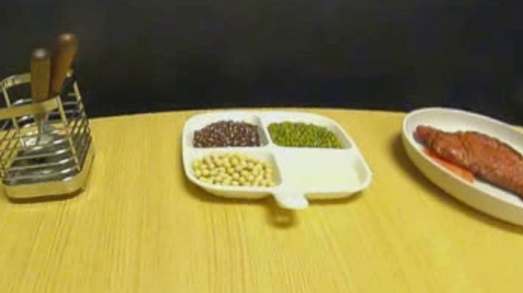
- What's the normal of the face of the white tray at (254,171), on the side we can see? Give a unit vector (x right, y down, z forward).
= x=-0.01, y=-0.88, z=-0.48
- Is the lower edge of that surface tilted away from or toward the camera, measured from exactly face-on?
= toward the camera
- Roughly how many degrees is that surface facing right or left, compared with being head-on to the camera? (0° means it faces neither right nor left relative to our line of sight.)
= left by 1°
